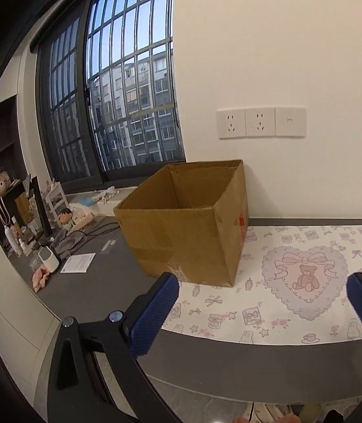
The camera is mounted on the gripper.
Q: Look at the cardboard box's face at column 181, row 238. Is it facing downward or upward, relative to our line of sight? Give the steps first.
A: Normal (right, down, forward): x=-0.41, y=0.55, z=-0.73
Result: down
